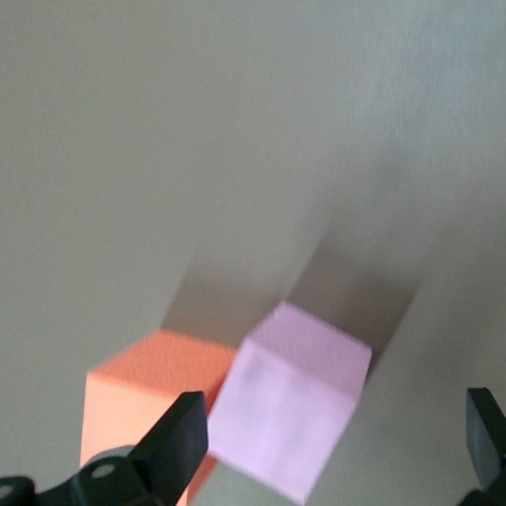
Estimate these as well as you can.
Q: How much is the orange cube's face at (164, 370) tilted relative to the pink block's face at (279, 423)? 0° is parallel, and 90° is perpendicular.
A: 85 degrees
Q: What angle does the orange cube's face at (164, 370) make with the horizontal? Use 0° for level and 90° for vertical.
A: 87 degrees
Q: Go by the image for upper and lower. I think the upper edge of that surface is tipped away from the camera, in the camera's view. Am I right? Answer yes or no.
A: yes
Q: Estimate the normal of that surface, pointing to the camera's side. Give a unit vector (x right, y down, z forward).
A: [0.12, -0.93, -0.34]
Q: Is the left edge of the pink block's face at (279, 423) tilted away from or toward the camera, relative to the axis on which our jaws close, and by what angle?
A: 9 degrees away from the camera
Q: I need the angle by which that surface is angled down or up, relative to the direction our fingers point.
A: 2 degrees down
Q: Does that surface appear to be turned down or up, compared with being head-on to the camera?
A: down
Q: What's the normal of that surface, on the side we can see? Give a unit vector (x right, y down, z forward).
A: [-0.38, 0.18, -0.90]
